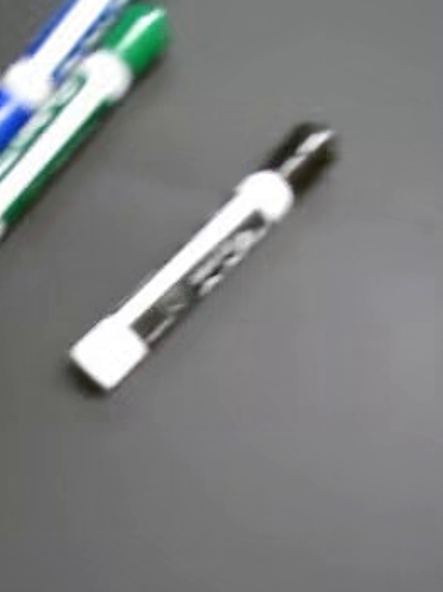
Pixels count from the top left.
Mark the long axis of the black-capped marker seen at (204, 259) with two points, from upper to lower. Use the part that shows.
(331, 129) and (88, 376)

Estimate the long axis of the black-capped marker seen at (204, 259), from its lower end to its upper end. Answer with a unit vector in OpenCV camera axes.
[0.68, -0.69, 0.25]

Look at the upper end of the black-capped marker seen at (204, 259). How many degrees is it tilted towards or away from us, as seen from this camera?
Away by 17°.

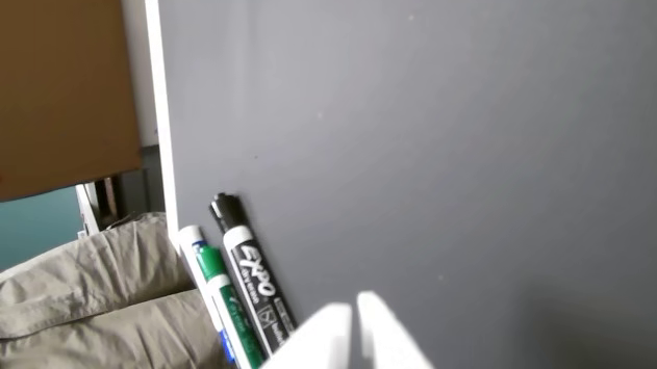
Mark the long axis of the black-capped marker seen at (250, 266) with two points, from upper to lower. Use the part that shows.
(221, 193) and (283, 347)

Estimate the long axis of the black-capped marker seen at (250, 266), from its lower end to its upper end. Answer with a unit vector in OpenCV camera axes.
[-0.48, -0.82, 0.32]

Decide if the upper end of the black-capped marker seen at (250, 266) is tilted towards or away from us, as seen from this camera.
Away.

